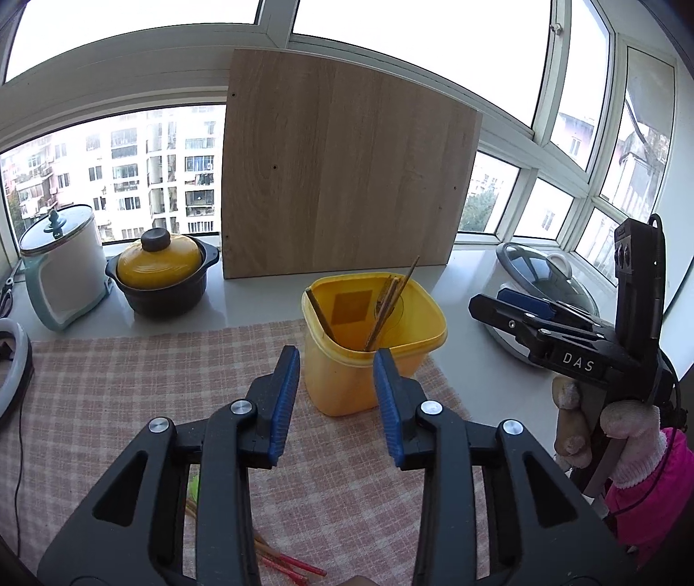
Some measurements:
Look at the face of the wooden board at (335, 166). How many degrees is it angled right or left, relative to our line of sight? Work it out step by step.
Normal (right, down, forward): [0.40, 0.53, -0.75]
Result: Right by 22 degrees
